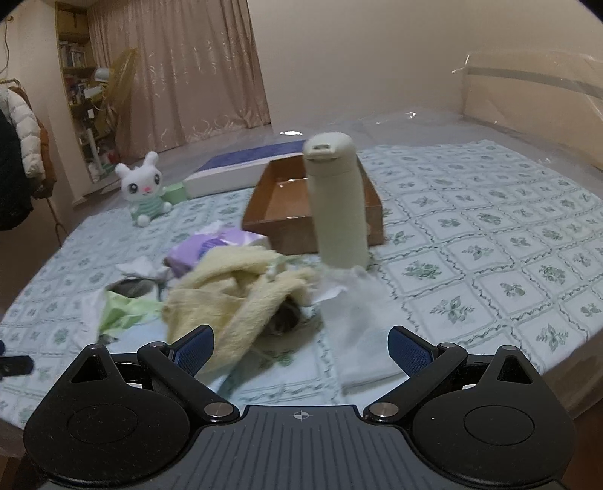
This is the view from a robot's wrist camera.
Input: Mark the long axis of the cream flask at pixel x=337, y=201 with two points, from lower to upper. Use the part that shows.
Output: x=345, y=271 and x=326, y=132
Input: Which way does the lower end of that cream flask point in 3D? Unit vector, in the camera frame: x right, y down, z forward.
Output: x=0.18, y=0.84, z=0.51
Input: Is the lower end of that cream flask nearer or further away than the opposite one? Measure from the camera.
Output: Further away
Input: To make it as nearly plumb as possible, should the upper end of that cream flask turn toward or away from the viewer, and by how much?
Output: Turn it toward the viewer by 1 degree
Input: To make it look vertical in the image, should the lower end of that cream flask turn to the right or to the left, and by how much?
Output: Turn it to the left by 8 degrees
